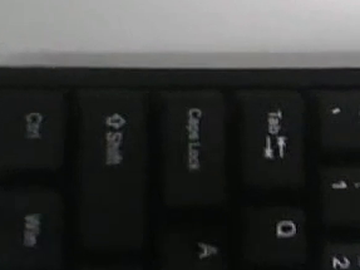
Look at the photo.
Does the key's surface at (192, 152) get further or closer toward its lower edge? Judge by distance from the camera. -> closer
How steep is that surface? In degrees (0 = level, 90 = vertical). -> 2°
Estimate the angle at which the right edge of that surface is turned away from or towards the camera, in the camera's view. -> 4° towards the camera
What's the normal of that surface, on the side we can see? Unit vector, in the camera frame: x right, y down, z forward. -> [-0.09, -0.21, -0.97]
